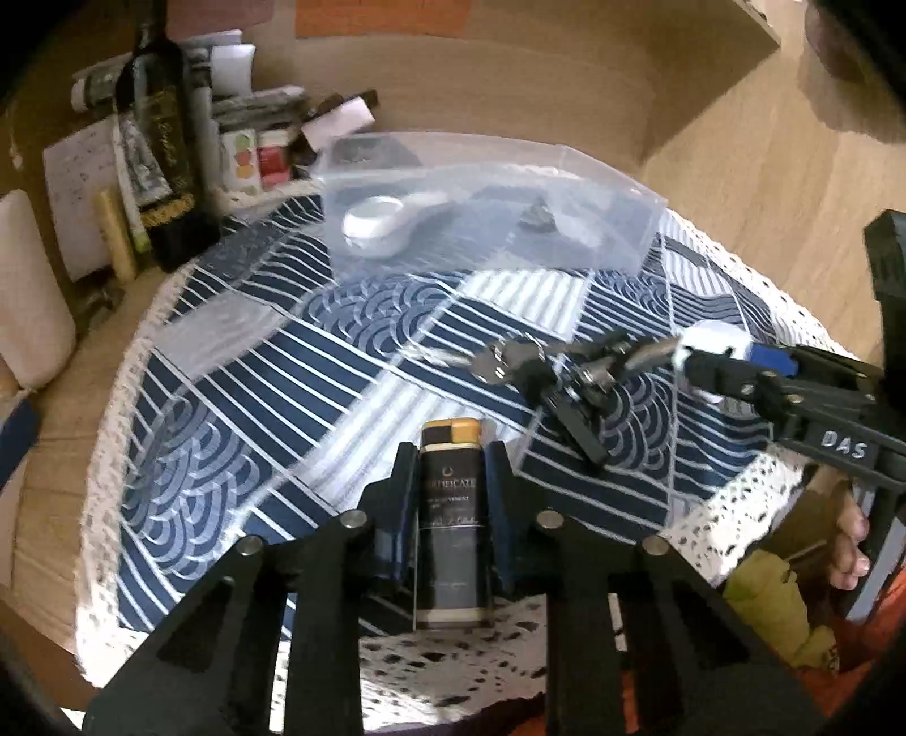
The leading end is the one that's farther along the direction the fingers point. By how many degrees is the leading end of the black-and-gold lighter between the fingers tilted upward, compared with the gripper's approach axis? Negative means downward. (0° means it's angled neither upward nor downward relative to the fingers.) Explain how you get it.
Ends: upper x=453, y=418; lower x=453, y=629
Axis, lower to upper (right, down, forward): x=0.00, y=-0.72, z=0.70
Fingers: x=-0.01, y=-0.27, z=0.96
Result: 30
